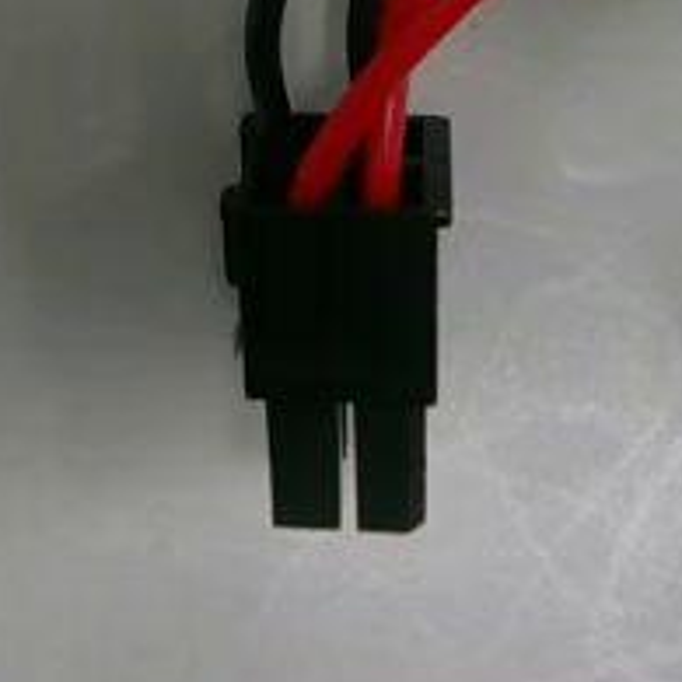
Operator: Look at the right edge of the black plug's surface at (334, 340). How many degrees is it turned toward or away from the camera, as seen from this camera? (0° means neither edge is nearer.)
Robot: Away by 1°.
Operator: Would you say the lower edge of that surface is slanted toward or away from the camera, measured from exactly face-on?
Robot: Away.
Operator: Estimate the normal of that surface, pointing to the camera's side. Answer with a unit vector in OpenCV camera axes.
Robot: (0.02, 0.63, -0.78)
